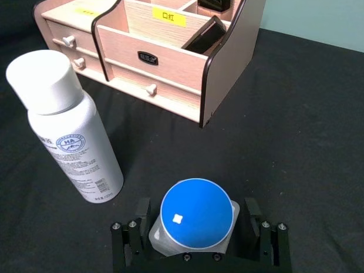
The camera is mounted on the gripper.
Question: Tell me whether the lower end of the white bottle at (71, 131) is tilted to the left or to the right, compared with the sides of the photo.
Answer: To the right

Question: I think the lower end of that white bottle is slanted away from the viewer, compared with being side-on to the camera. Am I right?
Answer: Yes

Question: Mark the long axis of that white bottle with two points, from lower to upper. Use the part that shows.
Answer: (108, 200) and (30, 52)

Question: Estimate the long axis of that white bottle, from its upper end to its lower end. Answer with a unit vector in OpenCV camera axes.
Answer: (0.04, 0.70, 0.72)

